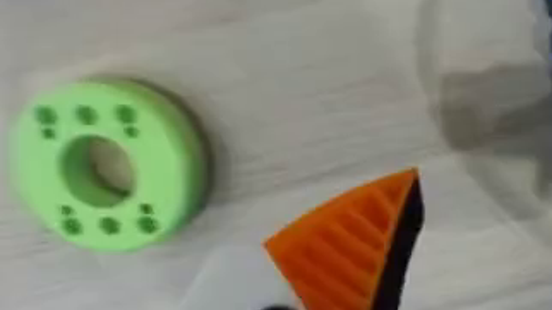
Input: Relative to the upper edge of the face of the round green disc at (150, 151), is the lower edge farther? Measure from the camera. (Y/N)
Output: Y
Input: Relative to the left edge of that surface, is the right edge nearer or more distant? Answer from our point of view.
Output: nearer
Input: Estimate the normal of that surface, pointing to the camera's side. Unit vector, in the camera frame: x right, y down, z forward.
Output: (-0.40, 0.26, -0.88)
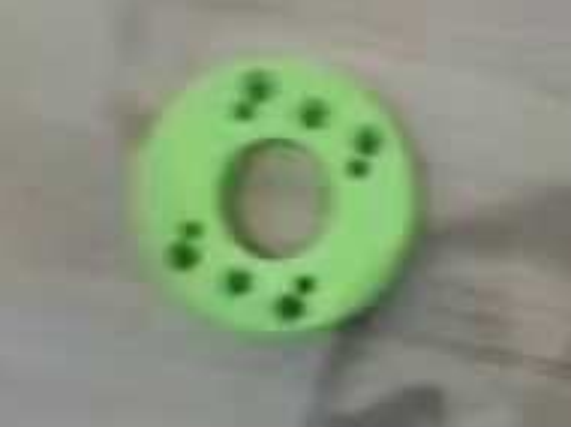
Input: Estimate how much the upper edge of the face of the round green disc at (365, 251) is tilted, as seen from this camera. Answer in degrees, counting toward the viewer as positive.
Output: -3
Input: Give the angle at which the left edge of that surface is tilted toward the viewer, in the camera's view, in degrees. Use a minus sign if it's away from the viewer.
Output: -7
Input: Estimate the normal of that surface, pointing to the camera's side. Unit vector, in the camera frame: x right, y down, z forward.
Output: (-0.19, -0.08, -0.98)
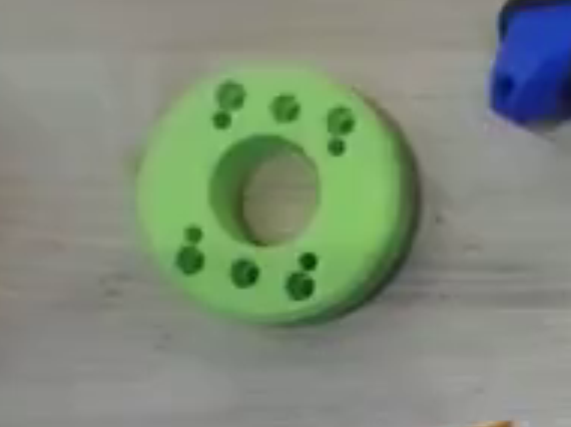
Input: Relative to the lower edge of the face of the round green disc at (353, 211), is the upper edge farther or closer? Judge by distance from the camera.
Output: farther
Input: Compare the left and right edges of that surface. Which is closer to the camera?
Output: right
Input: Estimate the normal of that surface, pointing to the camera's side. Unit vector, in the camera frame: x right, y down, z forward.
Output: (-0.41, -0.18, -0.90)
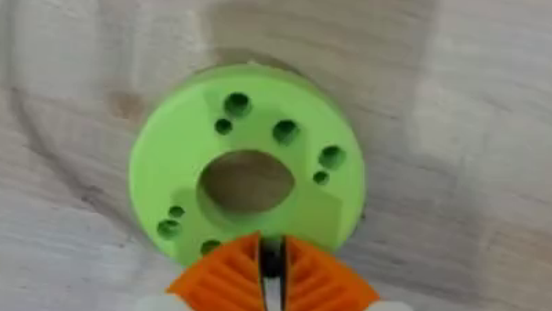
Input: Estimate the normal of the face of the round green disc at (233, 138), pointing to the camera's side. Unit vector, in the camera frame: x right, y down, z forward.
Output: (0.00, 0.38, -0.92)
